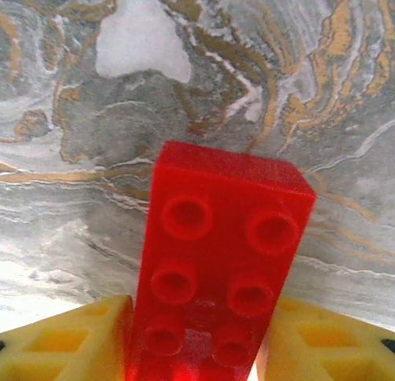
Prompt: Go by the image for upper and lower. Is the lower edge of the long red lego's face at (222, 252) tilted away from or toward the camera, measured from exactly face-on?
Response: away from the camera

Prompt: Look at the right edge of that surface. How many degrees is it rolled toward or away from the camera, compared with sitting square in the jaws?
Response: 4 degrees toward the camera

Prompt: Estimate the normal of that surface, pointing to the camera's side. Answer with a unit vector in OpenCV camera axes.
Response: (-0.04, 0.39, -0.92)

